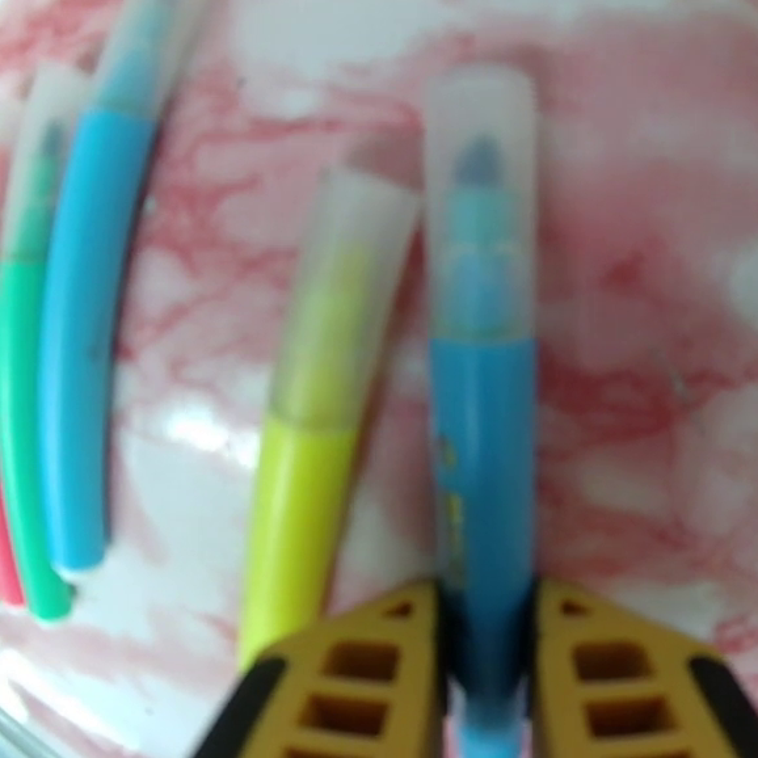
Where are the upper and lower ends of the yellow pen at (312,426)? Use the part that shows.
(376,178) and (274,672)

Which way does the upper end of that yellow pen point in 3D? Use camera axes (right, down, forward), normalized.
x=0.24, y=-0.95, z=-0.20

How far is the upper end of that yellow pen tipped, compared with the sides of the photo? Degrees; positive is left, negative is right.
-12

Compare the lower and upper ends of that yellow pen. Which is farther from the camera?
The lower end.

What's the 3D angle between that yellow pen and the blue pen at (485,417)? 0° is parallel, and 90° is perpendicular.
16 degrees.

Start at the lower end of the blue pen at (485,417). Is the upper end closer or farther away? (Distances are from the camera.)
Closer.

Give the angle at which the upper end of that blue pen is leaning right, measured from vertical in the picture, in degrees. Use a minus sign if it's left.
0

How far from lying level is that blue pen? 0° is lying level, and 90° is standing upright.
4 degrees.

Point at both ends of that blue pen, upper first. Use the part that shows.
(488,66) and (484,757)

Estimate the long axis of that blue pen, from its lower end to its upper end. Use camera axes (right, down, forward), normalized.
x=-0.03, y=-0.98, z=-0.20

